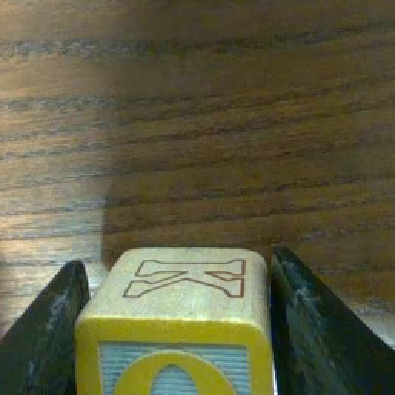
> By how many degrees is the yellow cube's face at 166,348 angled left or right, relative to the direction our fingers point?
9 degrees left.
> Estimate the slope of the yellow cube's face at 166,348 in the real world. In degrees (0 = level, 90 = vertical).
3 degrees.
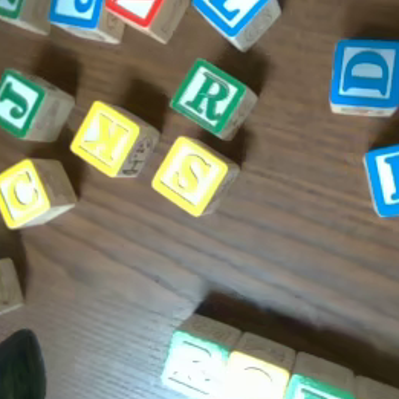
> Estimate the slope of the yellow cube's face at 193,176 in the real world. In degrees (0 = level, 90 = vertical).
1 degree.
